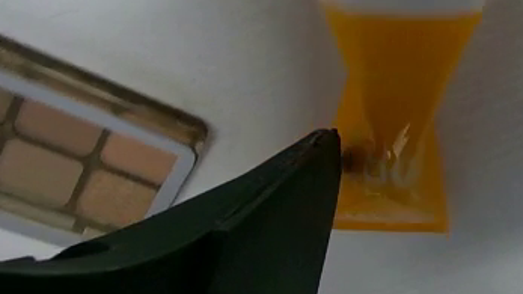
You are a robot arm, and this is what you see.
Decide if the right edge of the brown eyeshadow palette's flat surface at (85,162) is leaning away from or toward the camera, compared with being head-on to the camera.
toward
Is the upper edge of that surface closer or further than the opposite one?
closer
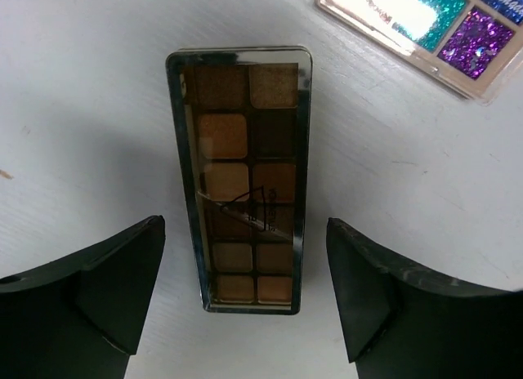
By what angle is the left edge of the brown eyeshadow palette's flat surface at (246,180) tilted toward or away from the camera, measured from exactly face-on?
6 deg away
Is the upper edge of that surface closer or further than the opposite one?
closer
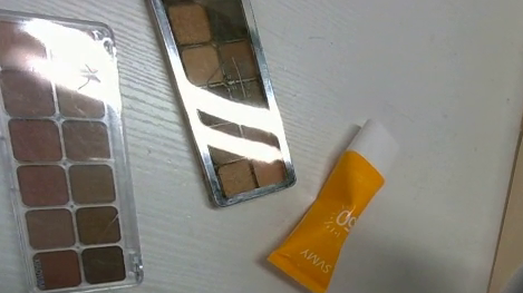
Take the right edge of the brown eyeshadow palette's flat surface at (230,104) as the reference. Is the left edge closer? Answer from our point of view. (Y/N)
Y
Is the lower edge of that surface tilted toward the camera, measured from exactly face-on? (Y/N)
Y
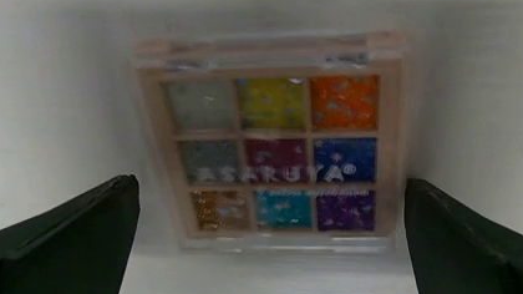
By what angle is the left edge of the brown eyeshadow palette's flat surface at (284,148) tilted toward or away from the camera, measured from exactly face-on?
6 deg away
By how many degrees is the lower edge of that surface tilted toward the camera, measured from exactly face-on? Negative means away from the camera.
-37
